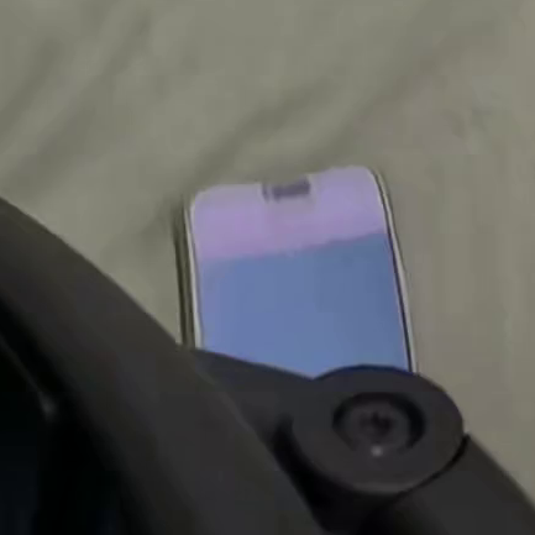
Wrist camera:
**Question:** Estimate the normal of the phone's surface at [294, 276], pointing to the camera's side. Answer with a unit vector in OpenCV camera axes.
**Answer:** x=0.30, y=-0.20, z=-0.93

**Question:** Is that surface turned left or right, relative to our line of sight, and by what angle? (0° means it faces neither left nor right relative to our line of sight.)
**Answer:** Right by 20 degrees

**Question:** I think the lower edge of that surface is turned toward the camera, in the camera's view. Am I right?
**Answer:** Yes

